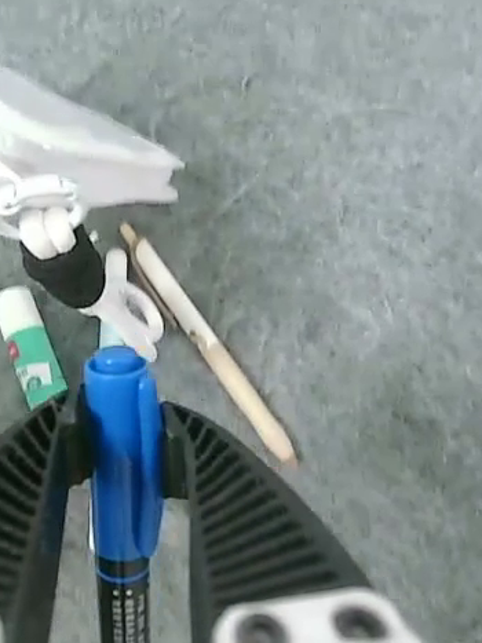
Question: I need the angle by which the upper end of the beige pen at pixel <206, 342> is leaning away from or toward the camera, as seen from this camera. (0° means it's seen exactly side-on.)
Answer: Away by 7°

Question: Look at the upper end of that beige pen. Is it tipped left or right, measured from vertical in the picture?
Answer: Left

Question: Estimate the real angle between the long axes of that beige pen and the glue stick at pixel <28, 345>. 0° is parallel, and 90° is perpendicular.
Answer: 13°

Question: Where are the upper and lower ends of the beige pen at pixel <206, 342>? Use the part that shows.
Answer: <122, 224> and <294, 464>

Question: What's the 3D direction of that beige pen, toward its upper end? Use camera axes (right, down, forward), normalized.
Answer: x=-0.59, y=-0.80, z=0.12

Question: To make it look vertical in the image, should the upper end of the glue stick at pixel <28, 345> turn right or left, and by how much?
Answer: Turn it right by 20°

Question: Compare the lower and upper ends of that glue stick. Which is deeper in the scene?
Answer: Upper

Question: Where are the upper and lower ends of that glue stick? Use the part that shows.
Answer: <8, 288> and <49, 402>

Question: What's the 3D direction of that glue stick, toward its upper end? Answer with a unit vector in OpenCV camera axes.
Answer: x=-0.42, y=-0.87, z=0.26

